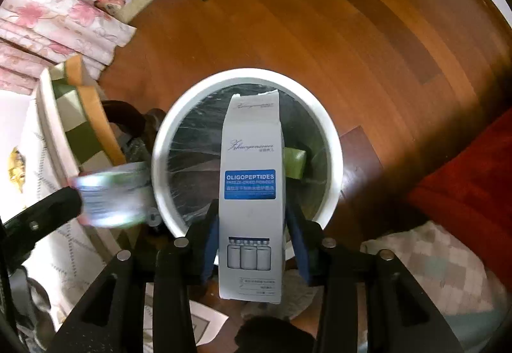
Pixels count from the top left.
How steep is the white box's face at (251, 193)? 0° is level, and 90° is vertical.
14 degrees
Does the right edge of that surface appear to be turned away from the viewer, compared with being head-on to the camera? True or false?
false
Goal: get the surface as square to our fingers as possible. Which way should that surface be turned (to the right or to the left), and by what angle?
turn it 15 degrees to the right
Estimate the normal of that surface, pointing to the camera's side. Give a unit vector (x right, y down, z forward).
(-0.21, -0.18, -0.96)
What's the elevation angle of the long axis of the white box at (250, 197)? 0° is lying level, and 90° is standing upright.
14 degrees
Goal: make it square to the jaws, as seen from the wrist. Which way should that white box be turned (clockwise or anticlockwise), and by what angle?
0 degrees
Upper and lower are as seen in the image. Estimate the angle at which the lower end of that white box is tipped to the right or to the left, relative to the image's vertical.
0 degrees
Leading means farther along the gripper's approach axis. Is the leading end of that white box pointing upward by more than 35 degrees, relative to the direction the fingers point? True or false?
true
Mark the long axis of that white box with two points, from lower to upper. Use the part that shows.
(249, 303) and (251, 89)
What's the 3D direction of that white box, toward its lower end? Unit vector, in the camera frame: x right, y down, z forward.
(0.00, 0.98, -0.20)
